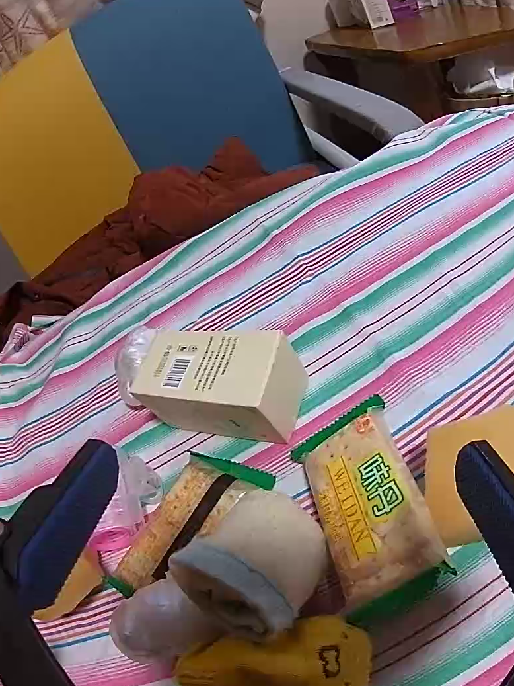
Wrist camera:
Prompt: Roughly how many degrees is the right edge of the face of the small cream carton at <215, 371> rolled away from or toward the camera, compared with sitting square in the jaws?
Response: 19° toward the camera.

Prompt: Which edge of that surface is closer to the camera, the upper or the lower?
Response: The lower edge.

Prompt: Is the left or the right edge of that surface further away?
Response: The left edge.

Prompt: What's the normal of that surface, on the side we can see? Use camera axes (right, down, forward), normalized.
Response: [-0.38, -0.58, -0.72]

